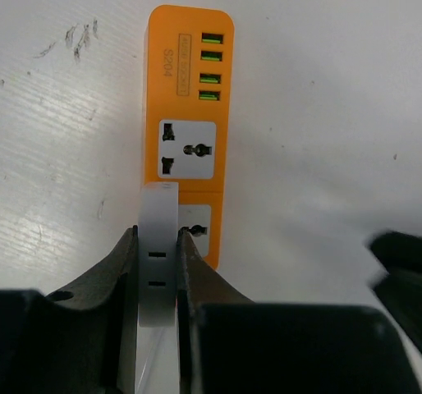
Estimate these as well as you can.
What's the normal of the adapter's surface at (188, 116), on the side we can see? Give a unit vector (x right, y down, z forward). [0.27, 0.18, -0.95]
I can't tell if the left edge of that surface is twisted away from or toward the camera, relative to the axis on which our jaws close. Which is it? Toward the camera.
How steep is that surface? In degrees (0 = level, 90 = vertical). 0°.
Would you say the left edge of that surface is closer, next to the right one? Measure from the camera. Yes.
